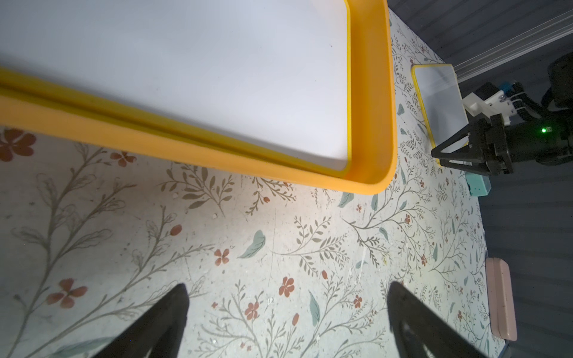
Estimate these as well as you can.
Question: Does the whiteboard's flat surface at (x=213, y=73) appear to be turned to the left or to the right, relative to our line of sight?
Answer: Right.

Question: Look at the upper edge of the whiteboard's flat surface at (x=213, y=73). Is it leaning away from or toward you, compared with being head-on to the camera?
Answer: Away.

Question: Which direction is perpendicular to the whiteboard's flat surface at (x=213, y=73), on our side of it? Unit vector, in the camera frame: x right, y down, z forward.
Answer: x=0.55, y=-0.15, z=-0.82

